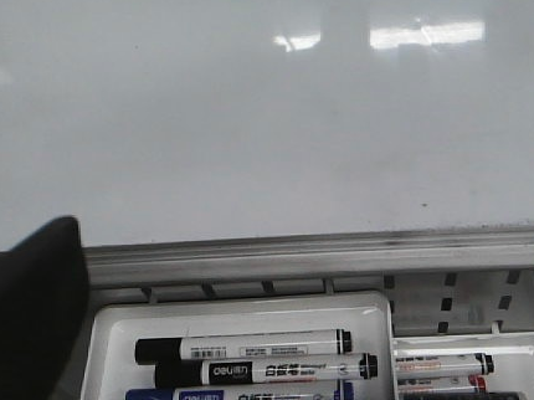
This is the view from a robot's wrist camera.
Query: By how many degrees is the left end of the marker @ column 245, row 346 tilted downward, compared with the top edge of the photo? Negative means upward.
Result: 3
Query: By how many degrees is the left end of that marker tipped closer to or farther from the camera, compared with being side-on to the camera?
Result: 11° farther
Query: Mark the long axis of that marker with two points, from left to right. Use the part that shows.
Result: column 134, row 352 and column 351, row 340
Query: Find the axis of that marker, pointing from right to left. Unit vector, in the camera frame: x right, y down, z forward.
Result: (-0.99, 0.05, 0.15)
